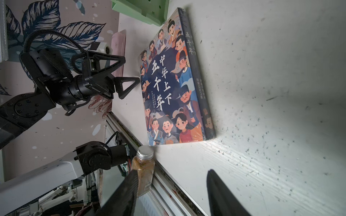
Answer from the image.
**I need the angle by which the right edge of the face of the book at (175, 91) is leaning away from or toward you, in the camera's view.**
46 degrees toward me

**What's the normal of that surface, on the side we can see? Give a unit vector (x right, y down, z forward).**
[-0.73, 0.01, -0.68]

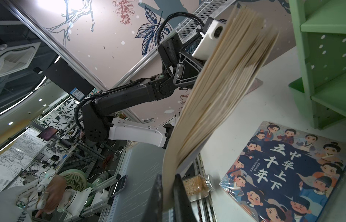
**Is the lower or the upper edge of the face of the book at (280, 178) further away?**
The upper edge

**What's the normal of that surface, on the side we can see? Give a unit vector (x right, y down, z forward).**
[-0.59, -0.65, -0.47]

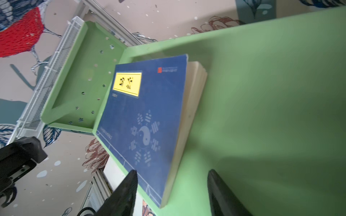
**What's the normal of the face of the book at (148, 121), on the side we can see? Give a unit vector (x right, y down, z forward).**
[-0.65, -0.12, -0.75]

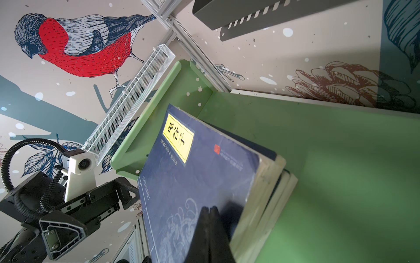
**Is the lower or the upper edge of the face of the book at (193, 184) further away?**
The upper edge

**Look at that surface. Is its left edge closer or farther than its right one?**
Farther

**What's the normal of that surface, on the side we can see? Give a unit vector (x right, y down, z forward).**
[-0.75, -0.30, -0.59]

